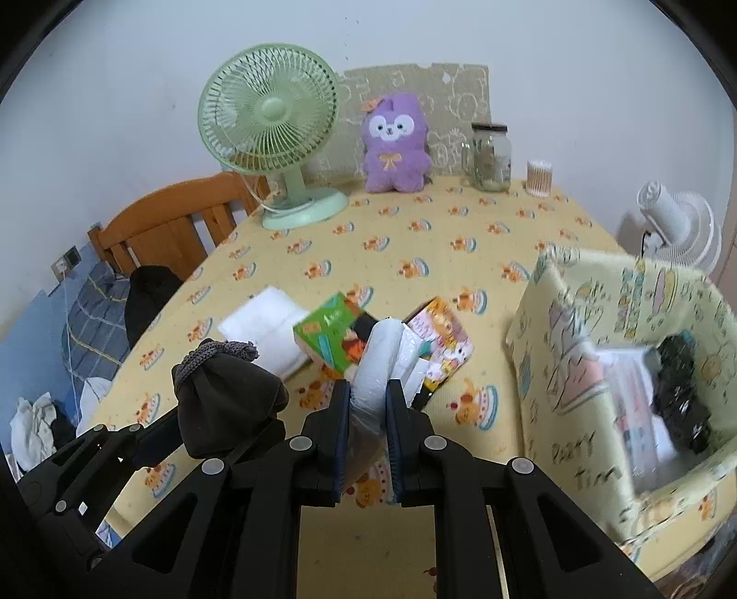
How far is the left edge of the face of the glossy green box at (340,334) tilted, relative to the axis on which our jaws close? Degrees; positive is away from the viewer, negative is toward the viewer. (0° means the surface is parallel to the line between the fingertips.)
-6

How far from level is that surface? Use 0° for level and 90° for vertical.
19°.

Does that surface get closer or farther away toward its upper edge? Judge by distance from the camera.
Farther away.

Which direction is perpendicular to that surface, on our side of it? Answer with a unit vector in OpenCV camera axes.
x=0.12, y=-0.61, z=-0.78

